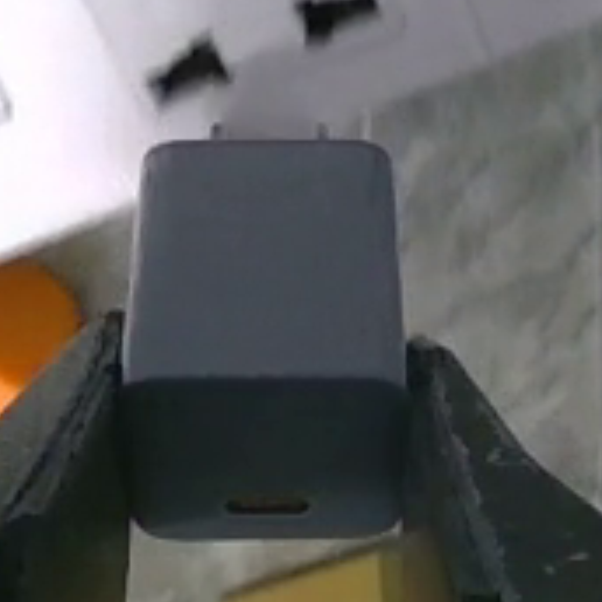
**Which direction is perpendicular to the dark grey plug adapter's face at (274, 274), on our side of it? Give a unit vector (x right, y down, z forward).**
x=0.00, y=-0.63, z=-0.77

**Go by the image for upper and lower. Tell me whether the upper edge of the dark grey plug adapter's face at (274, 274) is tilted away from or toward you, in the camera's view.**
away

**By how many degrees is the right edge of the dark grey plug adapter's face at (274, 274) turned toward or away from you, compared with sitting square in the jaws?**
away by 1 degree

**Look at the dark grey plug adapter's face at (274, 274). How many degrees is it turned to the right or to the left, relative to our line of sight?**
left by 1 degree

